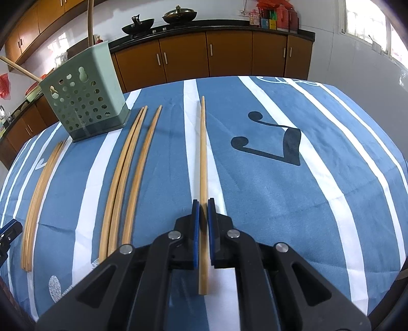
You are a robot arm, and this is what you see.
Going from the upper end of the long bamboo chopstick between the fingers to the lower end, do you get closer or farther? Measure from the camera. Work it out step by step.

Ends: lower [204, 294]; upper [203, 96]
Axis, upper to lower (right, down, forward): x=0.01, y=0.77, z=-0.64
Result: closer

